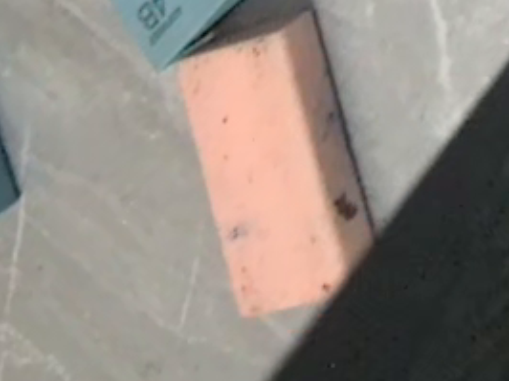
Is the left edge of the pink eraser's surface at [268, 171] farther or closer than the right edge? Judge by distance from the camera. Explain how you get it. Normal (right, down, forward): (-0.59, 0.43, -0.68)
Result: Farther.
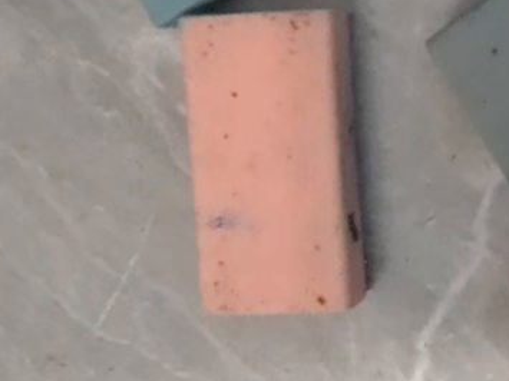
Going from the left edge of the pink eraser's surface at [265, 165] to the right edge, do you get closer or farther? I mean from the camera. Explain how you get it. Normal (right, down, forward): (-0.41, 0.15, -0.90)
Result: Closer.
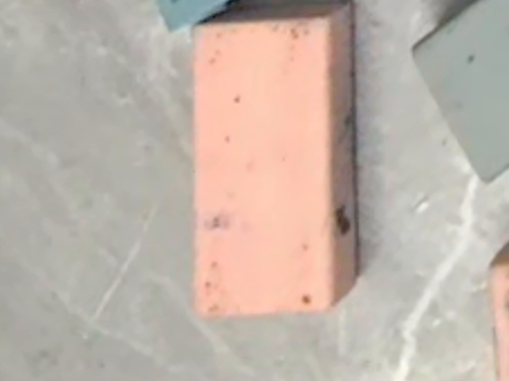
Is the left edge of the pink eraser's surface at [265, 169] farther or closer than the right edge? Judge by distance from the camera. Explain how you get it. Normal (right, down, forward): (-0.47, 0.32, -0.82)
Result: Farther.
